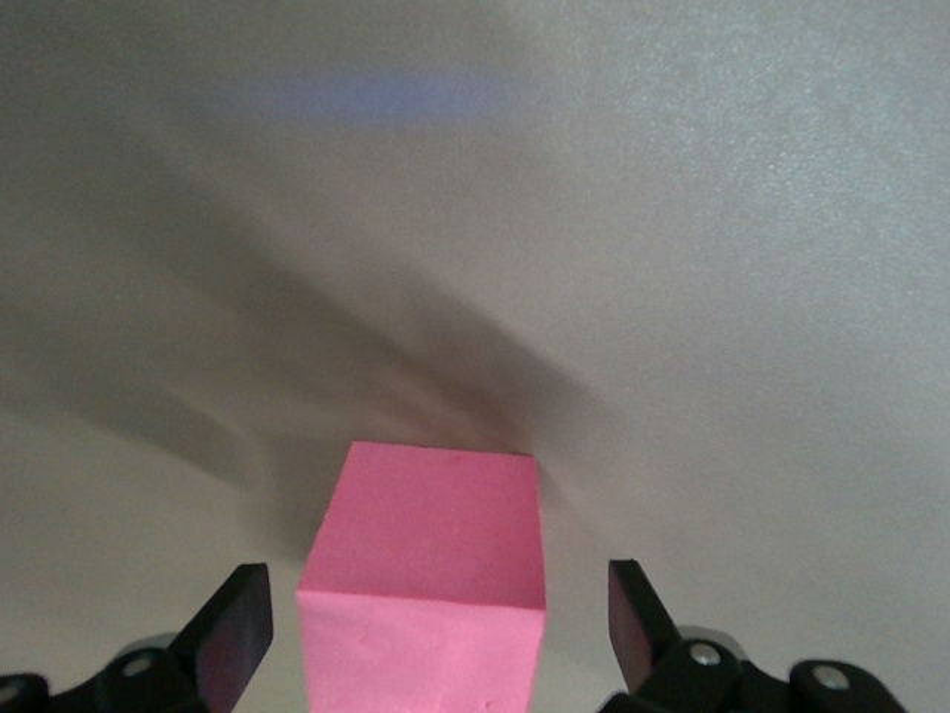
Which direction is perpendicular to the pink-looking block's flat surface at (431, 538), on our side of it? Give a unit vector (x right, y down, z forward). x=0.09, y=-0.89, z=-0.45
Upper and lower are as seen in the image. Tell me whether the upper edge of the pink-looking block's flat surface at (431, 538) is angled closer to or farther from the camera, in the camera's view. farther
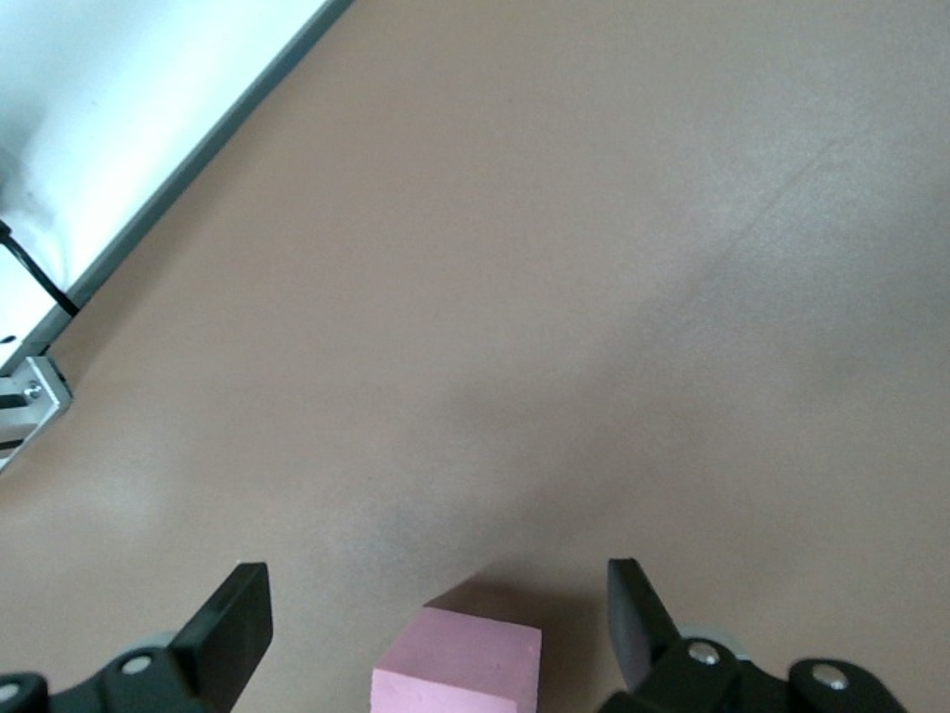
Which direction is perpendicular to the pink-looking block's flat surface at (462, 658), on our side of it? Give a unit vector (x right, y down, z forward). x=0.04, y=-1.00, z=-0.05
